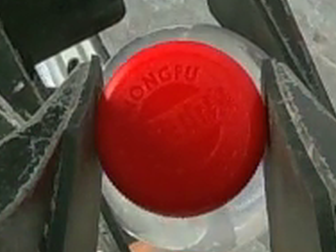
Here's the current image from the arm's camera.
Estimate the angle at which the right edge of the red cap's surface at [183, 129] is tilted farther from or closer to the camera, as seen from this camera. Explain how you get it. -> Normal (right, down, forward): x=-0.06, y=-0.03, z=-1.00
Result: closer to the camera by 2 deg
